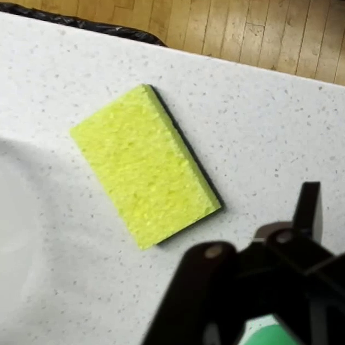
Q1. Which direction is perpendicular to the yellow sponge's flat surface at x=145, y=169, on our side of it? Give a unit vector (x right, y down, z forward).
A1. x=-0.48, y=0.13, z=-0.86

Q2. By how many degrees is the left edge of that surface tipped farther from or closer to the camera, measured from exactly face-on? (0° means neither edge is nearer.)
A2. 32 degrees farther

